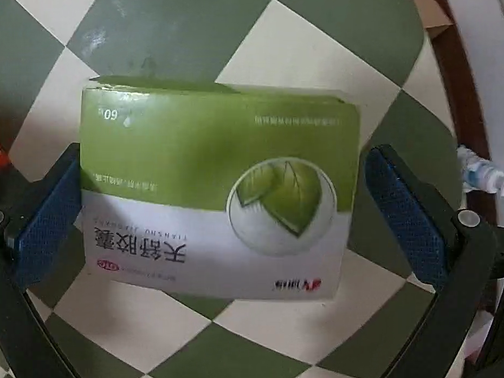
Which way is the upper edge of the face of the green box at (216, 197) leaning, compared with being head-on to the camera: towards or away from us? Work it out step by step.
Normal (right, down, forward): x=-0.01, y=0.31, z=-0.95
Result: towards

